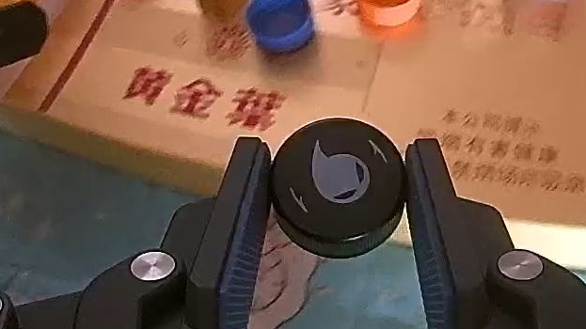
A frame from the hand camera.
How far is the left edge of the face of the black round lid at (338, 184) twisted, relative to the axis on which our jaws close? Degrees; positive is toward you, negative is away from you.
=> 2
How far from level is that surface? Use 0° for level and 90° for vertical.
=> 12°
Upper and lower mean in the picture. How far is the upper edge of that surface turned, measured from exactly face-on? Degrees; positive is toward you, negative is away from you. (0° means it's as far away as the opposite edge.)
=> -20
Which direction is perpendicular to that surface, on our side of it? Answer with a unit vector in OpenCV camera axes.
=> (-0.04, -0.37, -0.93)
